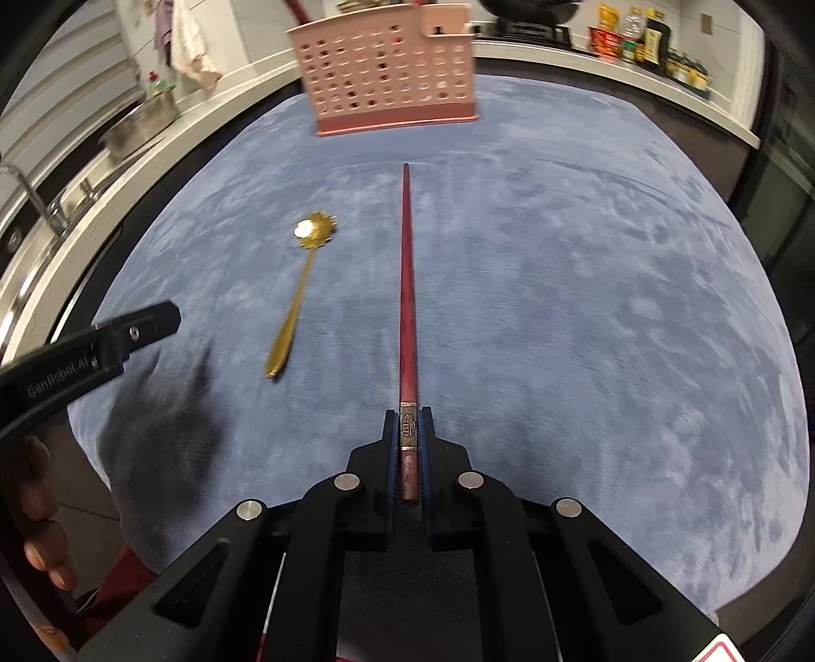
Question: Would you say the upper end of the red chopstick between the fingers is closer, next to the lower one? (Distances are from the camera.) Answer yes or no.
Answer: No.

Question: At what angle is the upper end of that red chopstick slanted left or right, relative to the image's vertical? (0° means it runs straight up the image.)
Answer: 1 degree left.

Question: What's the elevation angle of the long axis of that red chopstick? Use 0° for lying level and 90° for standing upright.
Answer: 3 degrees.

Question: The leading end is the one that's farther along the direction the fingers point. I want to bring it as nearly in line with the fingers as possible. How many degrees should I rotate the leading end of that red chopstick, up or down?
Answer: Turn it 43 degrees down.

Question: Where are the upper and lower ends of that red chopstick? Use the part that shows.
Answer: (406, 164) and (409, 502)

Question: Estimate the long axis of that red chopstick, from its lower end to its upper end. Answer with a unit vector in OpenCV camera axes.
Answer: x=-0.01, y=-0.82, z=0.57

